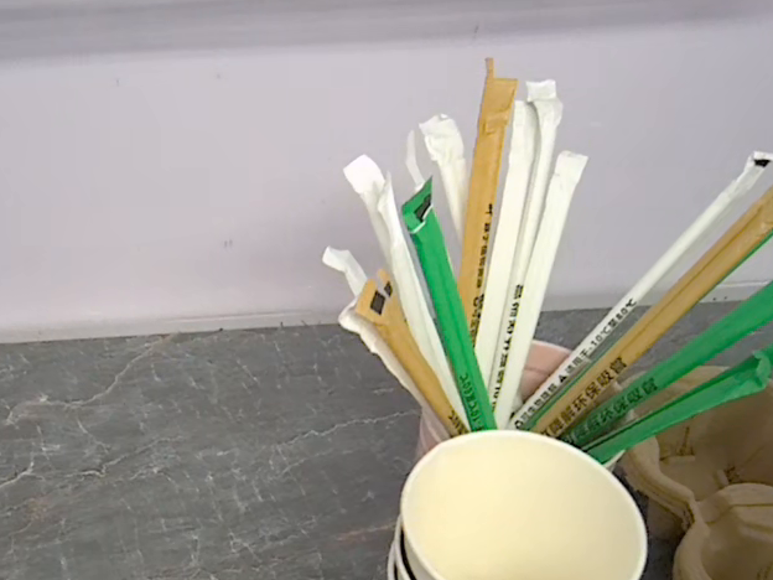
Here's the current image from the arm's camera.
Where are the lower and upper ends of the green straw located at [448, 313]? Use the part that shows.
[484, 431] and [411, 189]
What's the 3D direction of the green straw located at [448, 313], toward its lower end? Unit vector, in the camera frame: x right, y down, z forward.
[0.32, 0.77, 0.56]
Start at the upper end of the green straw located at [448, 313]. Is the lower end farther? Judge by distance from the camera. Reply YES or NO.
YES
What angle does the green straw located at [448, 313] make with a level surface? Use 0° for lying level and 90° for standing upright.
66°.
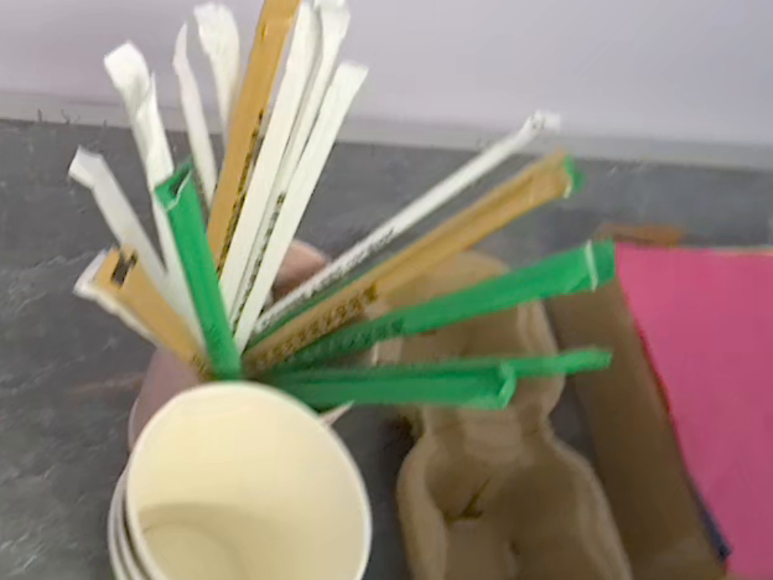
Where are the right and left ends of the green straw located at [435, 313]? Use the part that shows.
[616, 257] and [279, 361]
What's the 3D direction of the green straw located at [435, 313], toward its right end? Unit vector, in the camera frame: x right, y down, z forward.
[0.78, -0.26, -0.56]
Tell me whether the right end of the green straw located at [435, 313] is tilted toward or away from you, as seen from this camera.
Toward.
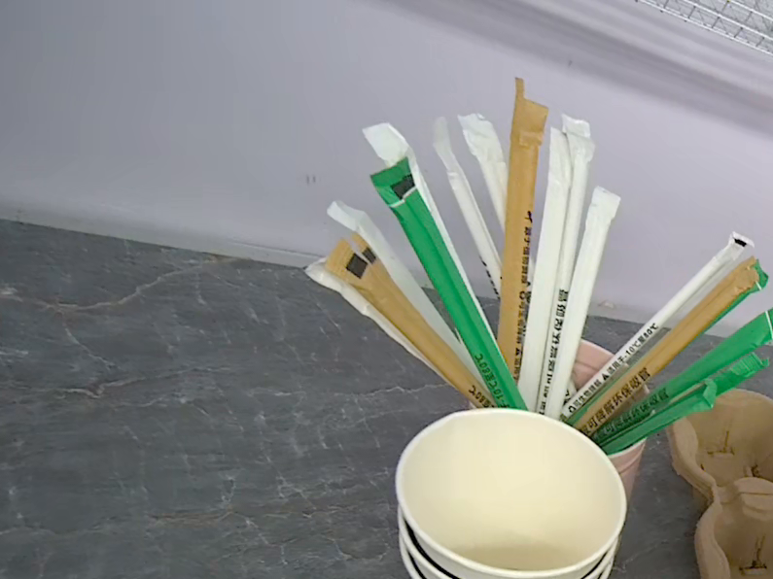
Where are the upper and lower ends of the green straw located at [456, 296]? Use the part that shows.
[387, 163] and [514, 409]
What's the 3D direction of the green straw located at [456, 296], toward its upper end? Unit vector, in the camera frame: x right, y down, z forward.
[-0.38, -0.78, -0.49]
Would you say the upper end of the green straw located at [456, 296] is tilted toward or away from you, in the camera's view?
Toward.
